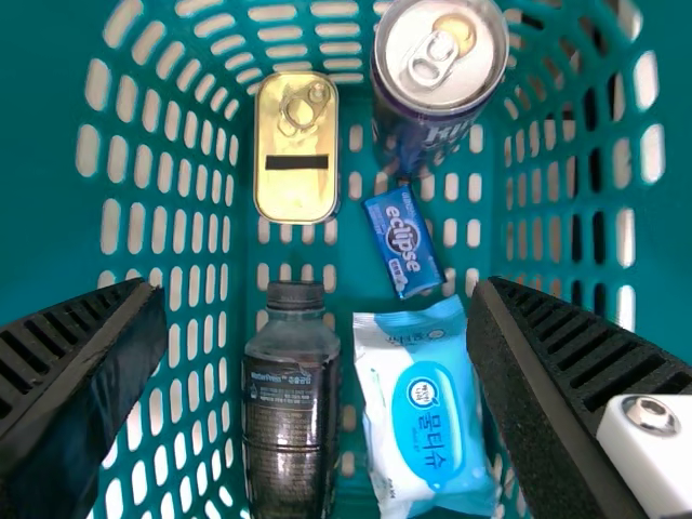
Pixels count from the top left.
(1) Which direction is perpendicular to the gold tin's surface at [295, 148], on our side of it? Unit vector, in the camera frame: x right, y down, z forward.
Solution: (-0.05, 0.04, -1.00)
